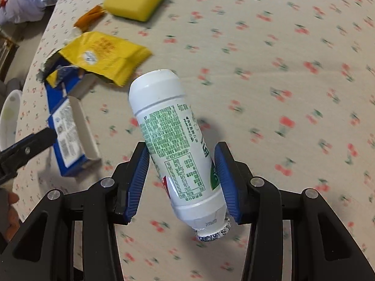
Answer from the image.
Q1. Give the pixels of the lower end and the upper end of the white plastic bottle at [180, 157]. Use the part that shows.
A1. [215, 239] and [149, 72]

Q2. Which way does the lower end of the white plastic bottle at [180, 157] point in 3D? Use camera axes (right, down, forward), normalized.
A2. [0.36, 0.93, 0.00]

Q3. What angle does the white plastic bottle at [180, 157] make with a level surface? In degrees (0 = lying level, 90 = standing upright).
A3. 10°

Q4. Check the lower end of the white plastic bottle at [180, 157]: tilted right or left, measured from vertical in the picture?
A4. right

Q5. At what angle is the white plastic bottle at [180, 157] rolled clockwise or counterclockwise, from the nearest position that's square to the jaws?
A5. 24° counterclockwise

